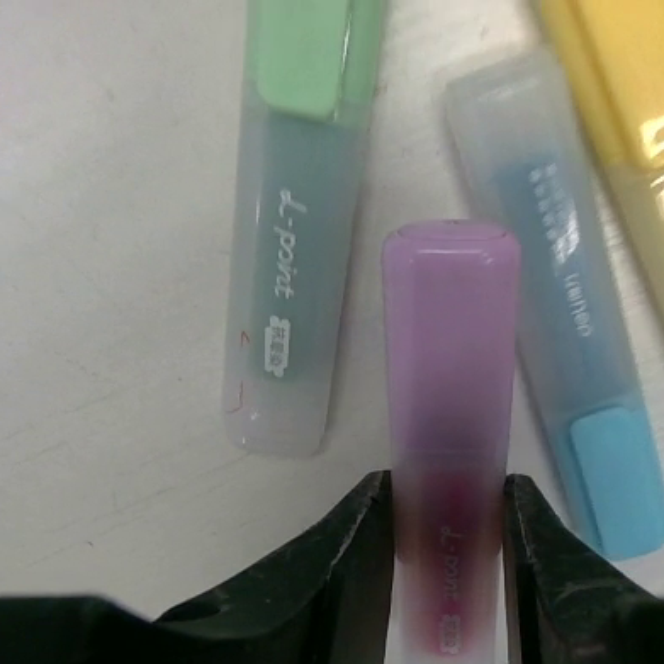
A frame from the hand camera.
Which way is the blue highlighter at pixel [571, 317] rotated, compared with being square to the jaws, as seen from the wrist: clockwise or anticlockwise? Anticlockwise
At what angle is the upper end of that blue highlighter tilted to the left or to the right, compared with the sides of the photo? 15° left
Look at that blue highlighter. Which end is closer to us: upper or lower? Upper
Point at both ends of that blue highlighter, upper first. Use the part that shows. [504, 62] and [632, 556]
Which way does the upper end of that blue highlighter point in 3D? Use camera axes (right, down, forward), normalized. [-0.35, -0.92, -0.17]
